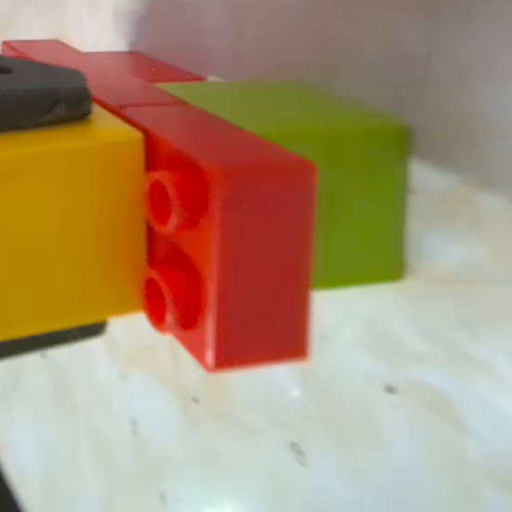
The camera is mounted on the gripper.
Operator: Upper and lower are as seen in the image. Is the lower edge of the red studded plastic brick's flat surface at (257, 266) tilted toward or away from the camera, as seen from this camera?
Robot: Away
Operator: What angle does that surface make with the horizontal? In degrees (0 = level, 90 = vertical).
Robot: 85 degrees
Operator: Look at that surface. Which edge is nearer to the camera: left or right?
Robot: Left
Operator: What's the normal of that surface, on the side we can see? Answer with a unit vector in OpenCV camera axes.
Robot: (0.55, 0.43, -0.72)
